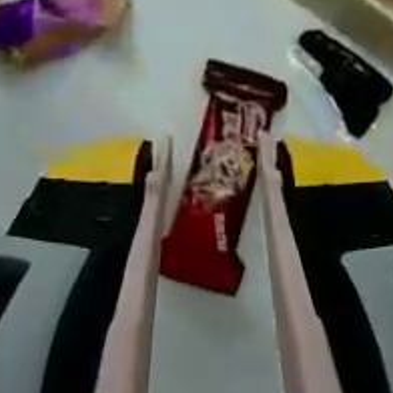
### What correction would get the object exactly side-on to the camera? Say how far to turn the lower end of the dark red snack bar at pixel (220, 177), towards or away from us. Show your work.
Ends: lower (189, 286); upper (248, 66)
Axis, upper to lower (right, down, forward): x=-0.26, y=0.97, z=-0.03
Result: Turn it 5° away from us.

